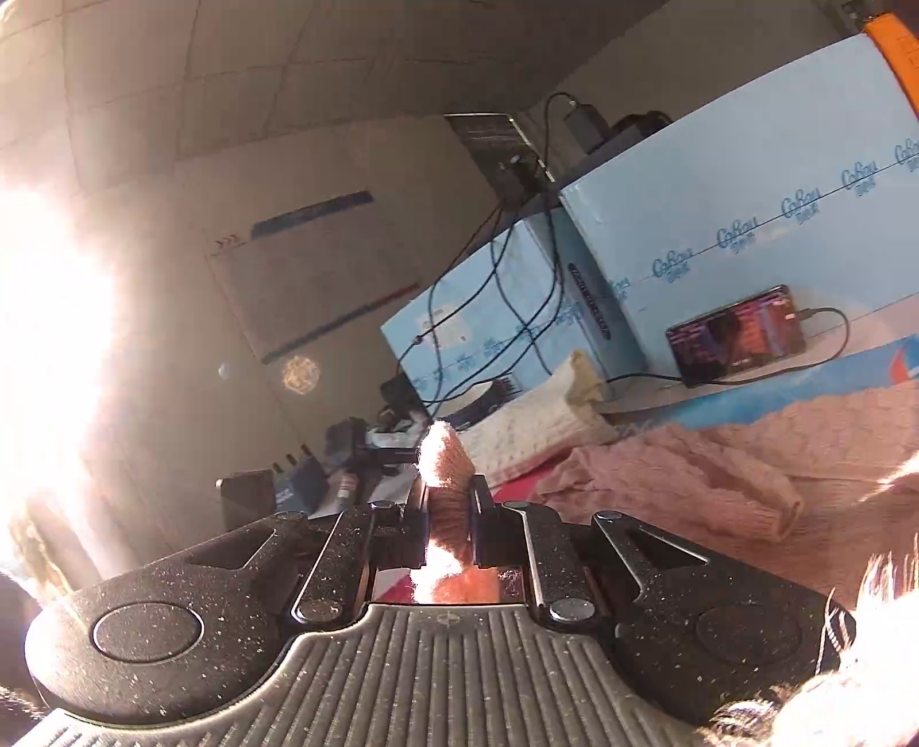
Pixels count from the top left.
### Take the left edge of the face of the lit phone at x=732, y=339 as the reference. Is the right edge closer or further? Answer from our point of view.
closer

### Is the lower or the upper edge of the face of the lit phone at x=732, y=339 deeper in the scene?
the lower edge

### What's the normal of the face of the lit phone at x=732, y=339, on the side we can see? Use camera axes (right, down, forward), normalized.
[-0.70, 0.24, -0.67]

